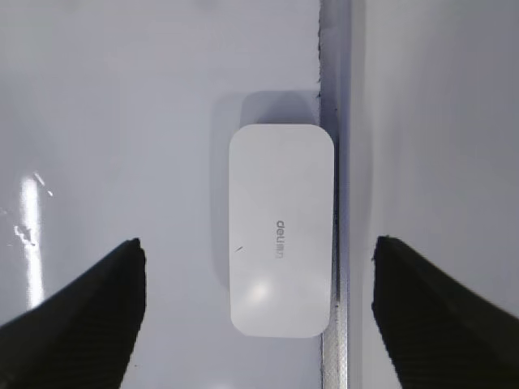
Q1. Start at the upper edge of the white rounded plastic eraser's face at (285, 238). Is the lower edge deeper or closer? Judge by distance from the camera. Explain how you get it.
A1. Normal (right, down, forward): (-0.06, 0.22, -0.97)
Result: Deeper

